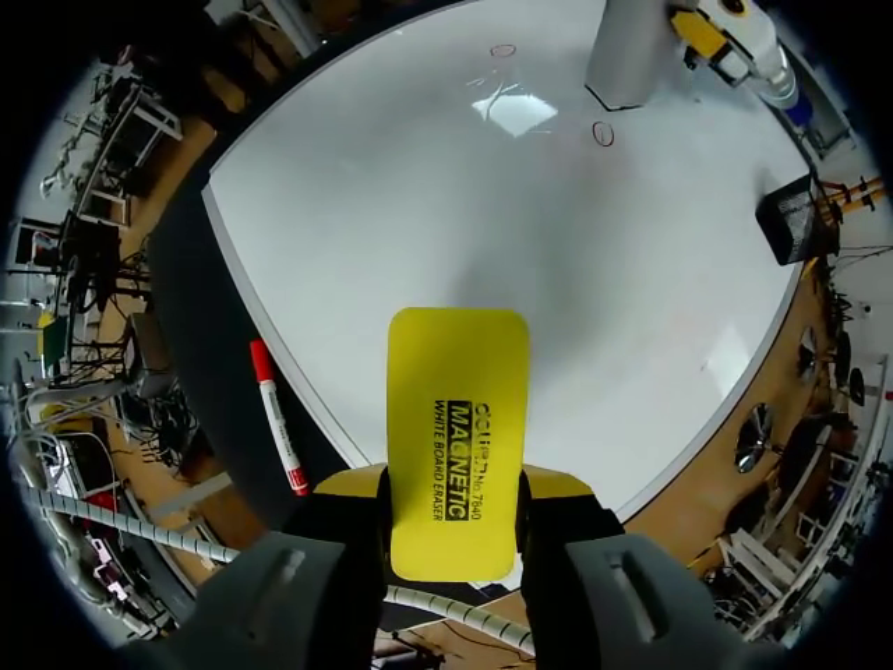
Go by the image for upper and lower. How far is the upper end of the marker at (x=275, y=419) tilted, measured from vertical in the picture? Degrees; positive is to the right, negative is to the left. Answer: -16
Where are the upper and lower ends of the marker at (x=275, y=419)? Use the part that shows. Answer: (x=257, y=339) and (x=303, y=495)
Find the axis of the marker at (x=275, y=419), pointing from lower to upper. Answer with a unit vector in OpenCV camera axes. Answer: (-0.26, -0.96, 0.06)
